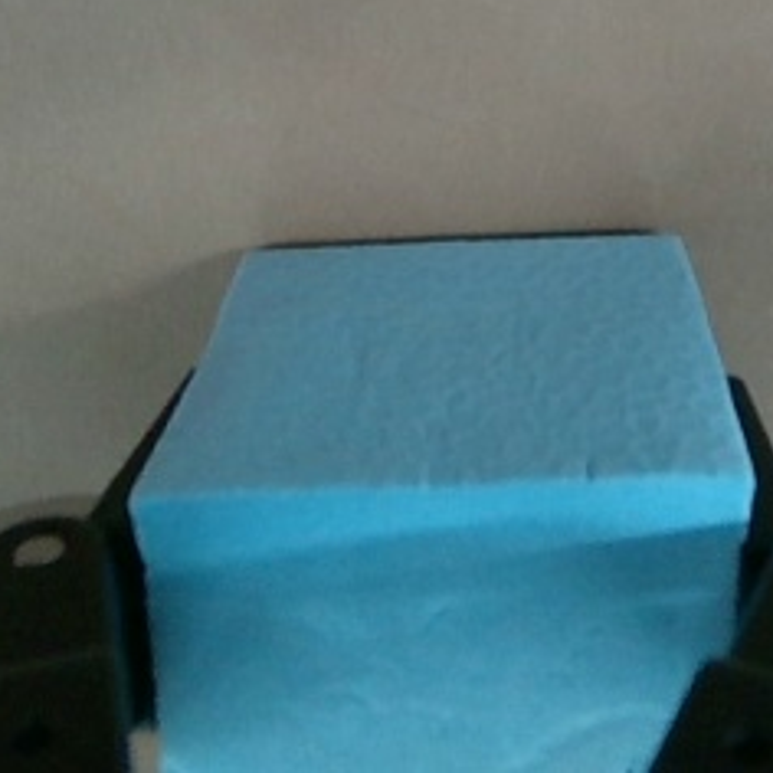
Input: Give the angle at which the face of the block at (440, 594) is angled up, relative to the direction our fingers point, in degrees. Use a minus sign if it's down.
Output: -8
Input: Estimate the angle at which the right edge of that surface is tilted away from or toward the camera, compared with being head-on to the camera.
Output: 3° toward
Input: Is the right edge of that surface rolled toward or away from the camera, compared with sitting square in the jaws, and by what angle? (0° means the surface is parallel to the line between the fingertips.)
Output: 2° away
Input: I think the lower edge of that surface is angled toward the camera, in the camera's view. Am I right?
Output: no
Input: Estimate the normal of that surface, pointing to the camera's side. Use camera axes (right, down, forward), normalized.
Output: [-0.08, 0.49, -0.87]
